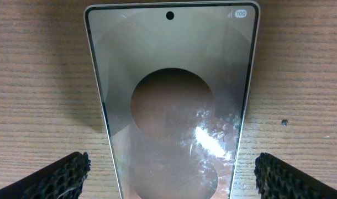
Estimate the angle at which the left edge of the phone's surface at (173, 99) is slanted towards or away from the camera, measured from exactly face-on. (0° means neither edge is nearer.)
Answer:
1 deg away from the camera.
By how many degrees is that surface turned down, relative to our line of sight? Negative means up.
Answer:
23
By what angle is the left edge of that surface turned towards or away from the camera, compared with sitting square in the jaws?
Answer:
1 deg away from the camera.
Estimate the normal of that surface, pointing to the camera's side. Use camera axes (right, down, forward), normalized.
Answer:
(-0.05, 0.38, -0.92)
